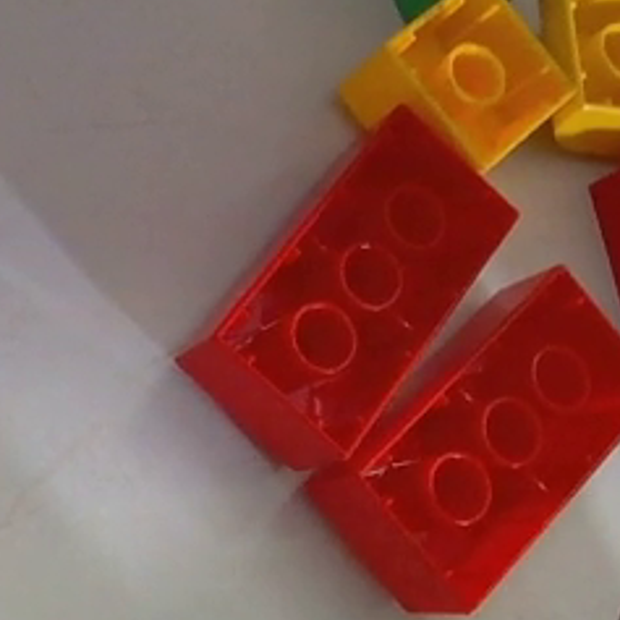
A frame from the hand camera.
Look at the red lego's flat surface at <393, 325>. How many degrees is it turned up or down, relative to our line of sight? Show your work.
Normal (right, down, forward): [0.42, -0.32, -0.85]
Result: 20° up.
